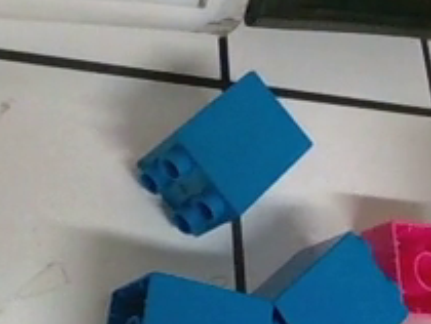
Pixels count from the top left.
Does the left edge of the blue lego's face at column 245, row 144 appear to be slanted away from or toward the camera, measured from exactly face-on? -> Toward the camera.
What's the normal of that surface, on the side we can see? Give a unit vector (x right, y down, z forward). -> [0.44, -0.28, -0.85]
